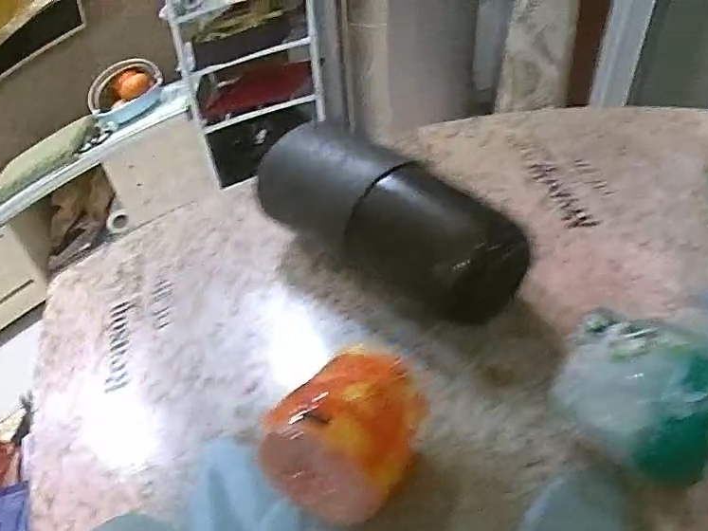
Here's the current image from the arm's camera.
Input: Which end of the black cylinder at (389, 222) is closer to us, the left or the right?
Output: right
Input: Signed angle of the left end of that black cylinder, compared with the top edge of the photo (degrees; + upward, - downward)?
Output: 27
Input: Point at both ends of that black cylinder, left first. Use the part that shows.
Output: (260, 163) and (515, 294)
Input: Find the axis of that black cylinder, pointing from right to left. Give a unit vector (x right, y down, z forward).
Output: [-0.71, -0.45, 0.54]
